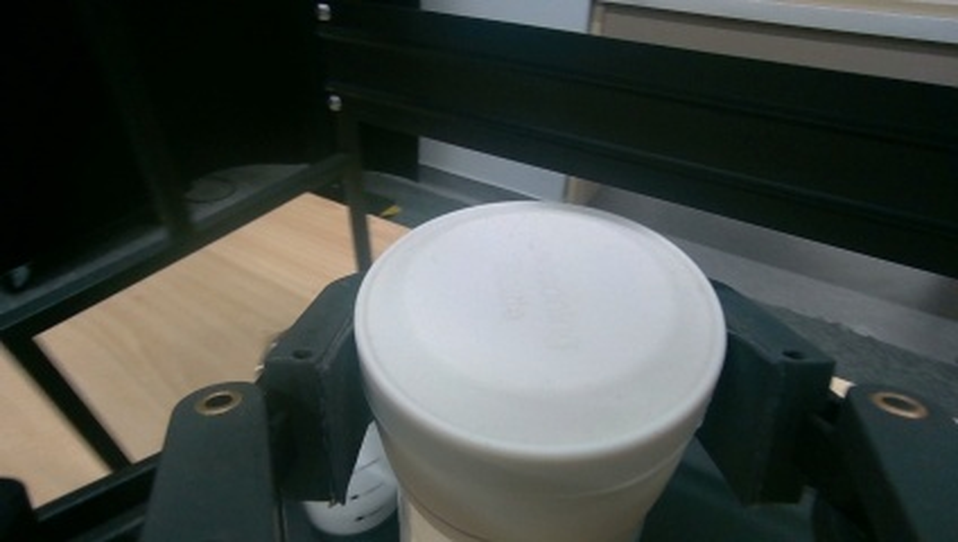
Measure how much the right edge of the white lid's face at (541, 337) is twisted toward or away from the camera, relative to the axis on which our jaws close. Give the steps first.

Normal (right, down, forward): (-0.01, -0.75, -0.67)
Line between the fingertips: (1.00, 0.01, 0.01)
Result: 1° toward the camera

